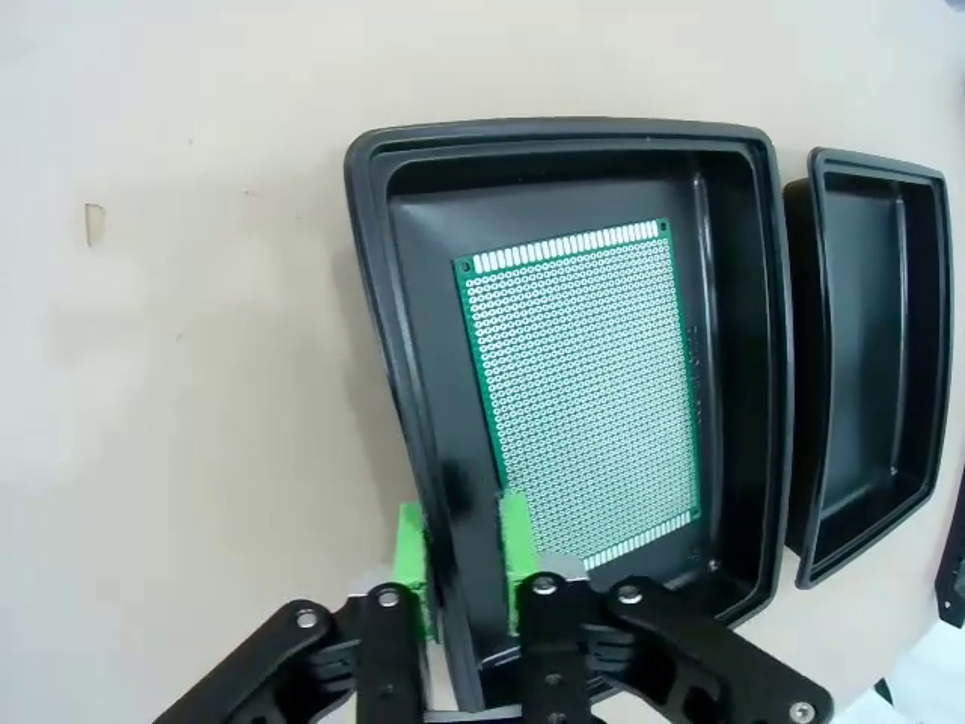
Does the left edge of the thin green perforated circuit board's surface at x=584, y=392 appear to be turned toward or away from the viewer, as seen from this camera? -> Toward
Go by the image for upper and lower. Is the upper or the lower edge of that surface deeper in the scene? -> Lower
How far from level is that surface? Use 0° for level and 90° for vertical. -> 1 deg
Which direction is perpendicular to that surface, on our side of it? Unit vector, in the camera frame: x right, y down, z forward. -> x=0.35, y=0.14, z=-0.93
